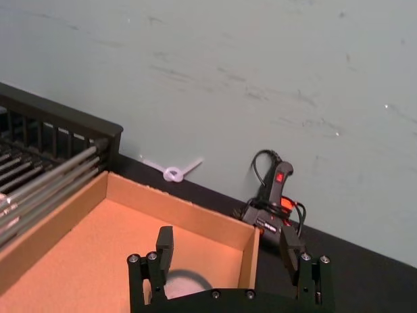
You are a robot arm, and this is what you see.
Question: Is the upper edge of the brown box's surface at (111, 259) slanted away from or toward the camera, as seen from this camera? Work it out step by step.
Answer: Normal (right, down, forward): (0.25, -0.86, -0.45)
Result: Away from the camera

